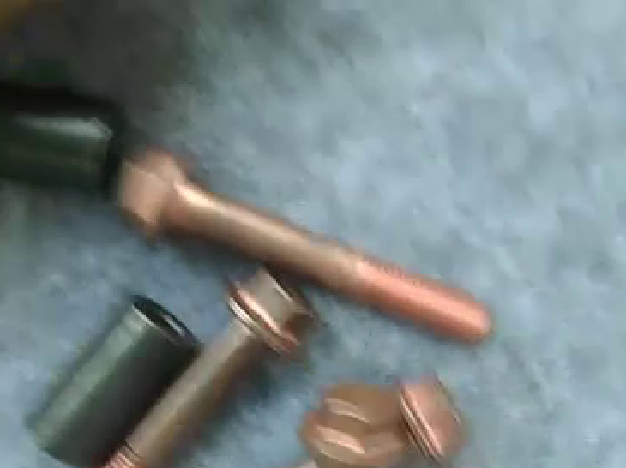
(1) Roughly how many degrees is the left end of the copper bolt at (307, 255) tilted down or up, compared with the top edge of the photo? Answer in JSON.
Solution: {"direction": "up", "degrees": 22}
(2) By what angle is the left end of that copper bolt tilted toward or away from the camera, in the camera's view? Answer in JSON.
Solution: {"direction": "toward", "degrees": 4}
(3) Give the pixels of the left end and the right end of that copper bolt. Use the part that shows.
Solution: (119, 178) and (490, 329)
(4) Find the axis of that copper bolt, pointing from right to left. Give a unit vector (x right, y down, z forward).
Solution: [-0.93, -0.37, -0.06]
